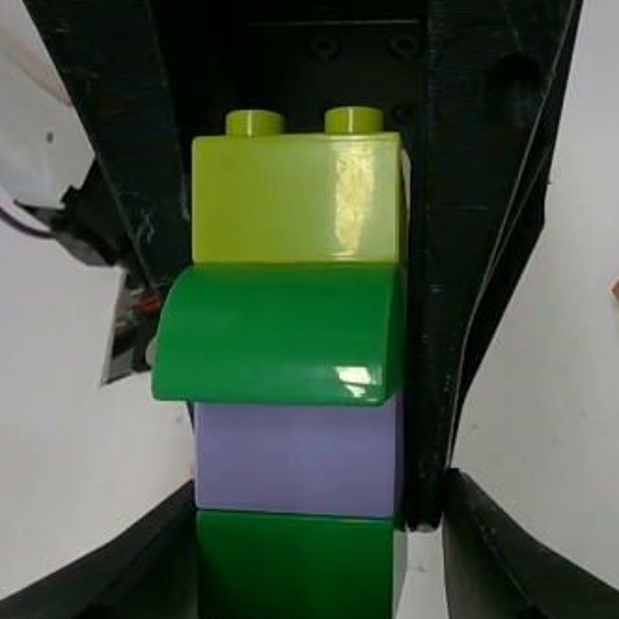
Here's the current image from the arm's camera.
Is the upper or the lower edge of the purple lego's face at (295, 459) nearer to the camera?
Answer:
upper
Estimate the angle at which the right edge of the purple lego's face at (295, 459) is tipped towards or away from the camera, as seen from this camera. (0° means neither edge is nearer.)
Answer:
towards by 14 deg
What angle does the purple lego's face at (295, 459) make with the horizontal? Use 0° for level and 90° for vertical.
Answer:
40 deg
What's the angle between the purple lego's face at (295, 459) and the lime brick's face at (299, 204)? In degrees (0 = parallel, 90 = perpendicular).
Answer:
1 deg
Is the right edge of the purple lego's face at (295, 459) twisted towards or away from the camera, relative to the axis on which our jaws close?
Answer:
towards
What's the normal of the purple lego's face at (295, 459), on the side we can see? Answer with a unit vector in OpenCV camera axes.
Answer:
x=-0.21, y=0.10, z=-0.97
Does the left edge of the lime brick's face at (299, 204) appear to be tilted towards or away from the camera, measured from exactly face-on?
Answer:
away
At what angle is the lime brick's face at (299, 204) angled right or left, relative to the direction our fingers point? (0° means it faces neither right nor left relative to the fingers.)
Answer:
left by 9 deg
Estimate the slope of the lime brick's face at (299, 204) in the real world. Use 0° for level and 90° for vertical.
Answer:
40 deg
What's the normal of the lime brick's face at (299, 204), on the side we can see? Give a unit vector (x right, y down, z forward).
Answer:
x=-0.19, y=0.08, z=-0.98
